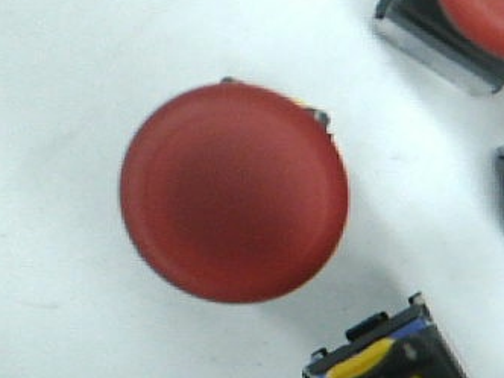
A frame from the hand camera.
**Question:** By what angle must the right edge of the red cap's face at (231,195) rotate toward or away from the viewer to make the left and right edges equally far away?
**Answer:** turn it 4 deg away from the viewer

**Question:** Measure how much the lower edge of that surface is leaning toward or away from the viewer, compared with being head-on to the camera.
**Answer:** 4 deg away

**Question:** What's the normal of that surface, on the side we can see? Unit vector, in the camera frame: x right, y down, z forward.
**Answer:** x=-0.05, y=0.06, z=-1.00

